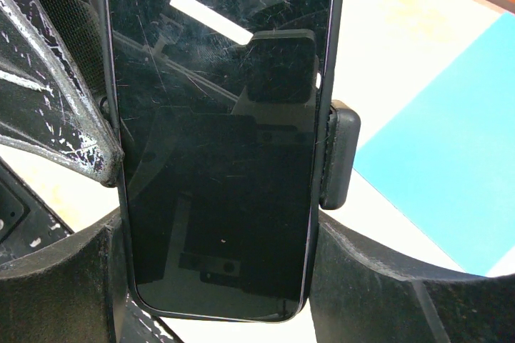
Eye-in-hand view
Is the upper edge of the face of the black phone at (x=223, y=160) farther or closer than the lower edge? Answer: Closer
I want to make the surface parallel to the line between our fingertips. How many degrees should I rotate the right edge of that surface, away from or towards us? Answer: Turn it 5° away from us
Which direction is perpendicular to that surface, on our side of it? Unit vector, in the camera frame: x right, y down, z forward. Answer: [0.02, 0.29, -0.96]
